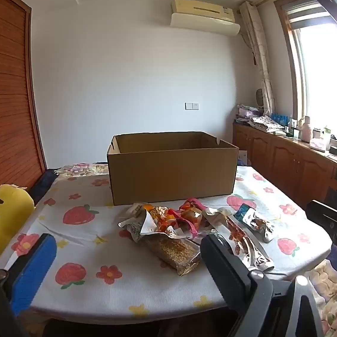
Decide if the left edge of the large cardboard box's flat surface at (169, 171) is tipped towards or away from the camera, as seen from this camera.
Towards the camera.
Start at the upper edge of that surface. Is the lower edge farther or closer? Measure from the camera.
Farther.
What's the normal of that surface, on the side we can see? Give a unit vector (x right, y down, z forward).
[0.22, 0.37, -0.90]
